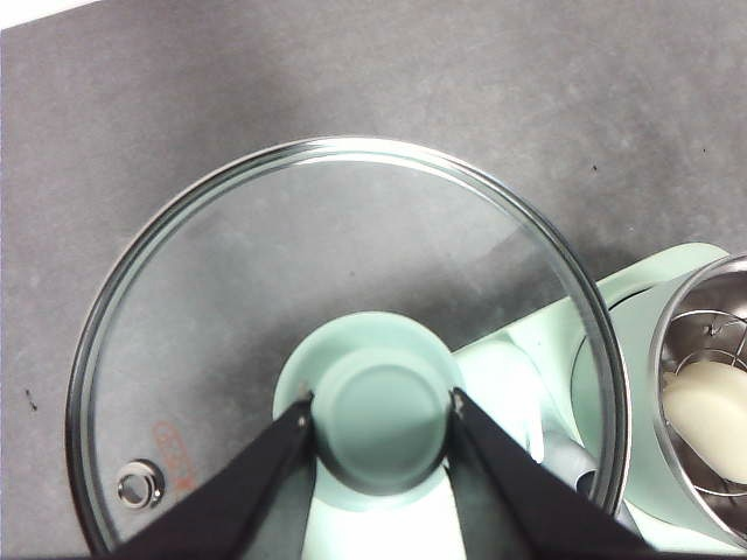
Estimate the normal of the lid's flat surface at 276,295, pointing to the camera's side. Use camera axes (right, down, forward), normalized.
x=0.11, y=-0.20, z=-0.97
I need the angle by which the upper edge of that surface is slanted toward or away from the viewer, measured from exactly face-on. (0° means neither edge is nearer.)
10° away
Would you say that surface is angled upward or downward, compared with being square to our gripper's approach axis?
Up
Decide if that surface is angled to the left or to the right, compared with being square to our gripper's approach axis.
Right
